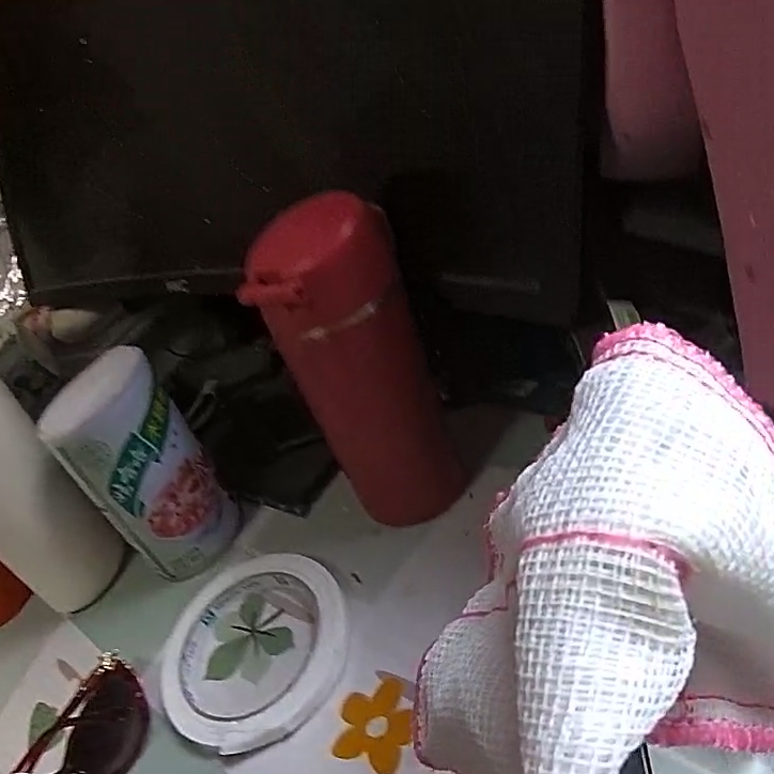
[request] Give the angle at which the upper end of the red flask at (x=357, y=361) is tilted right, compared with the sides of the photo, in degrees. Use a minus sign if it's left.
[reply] -22
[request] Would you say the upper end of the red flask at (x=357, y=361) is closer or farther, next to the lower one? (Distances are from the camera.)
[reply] closer
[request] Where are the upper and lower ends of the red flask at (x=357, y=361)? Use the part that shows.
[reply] (x=295, y=203) and (x=424, y=521)
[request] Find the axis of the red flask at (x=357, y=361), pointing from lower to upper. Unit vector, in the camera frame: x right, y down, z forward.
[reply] (-0.31, -0.79, -0.53)
